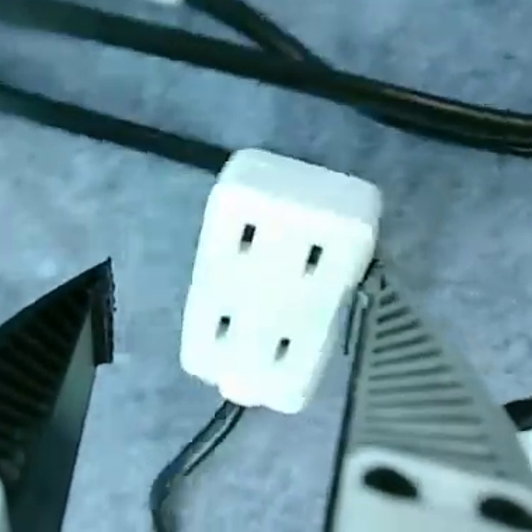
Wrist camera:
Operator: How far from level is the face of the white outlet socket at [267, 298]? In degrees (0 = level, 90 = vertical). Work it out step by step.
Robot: Normal (right, down, forward): x=-0.04, y=0.57, z=-0.82
Up: x=0.19, y=0.58, z=-0.79
Result: 13°
